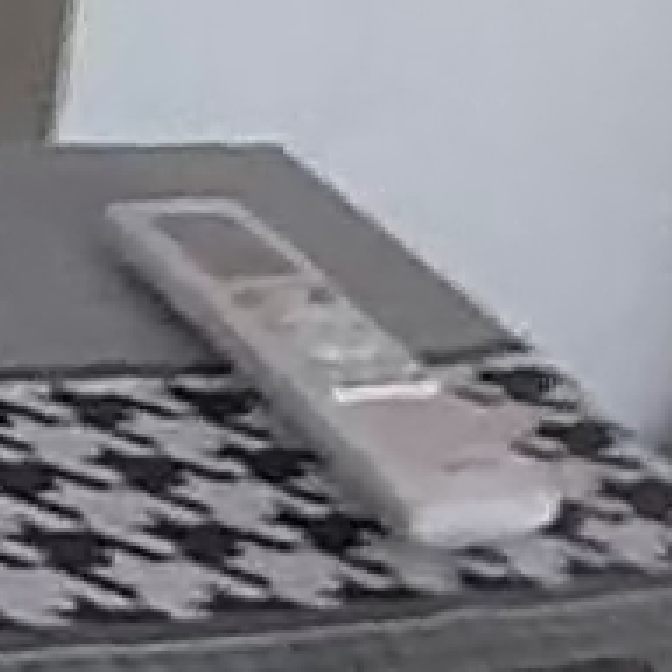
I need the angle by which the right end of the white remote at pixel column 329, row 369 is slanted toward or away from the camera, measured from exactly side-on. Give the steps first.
Ends: right column 528, row 555; left column 123, row 188
Axis, left to right (right, down, forward): (0.54, 0.43, -0.72)
Result: 47° toward the camera

